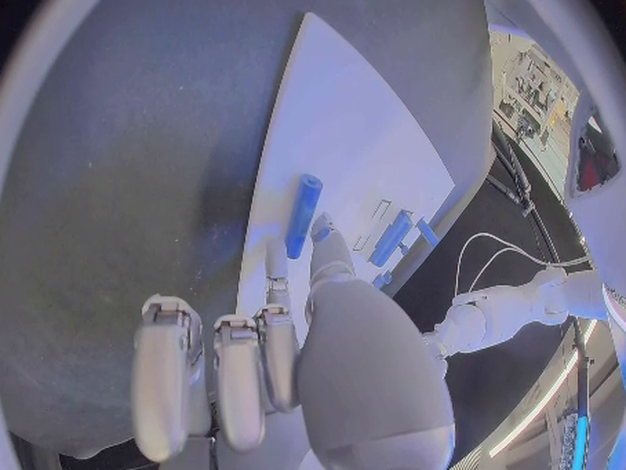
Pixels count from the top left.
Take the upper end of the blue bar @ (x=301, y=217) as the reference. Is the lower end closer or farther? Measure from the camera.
farther
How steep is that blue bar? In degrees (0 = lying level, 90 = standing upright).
2 degrees
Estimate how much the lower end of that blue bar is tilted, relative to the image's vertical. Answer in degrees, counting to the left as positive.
17
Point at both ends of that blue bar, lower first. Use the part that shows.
(x=289, y=257) and (x=314, y=177)
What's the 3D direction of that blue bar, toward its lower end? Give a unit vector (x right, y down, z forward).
x=-0.35, y=0.77, z=0.53
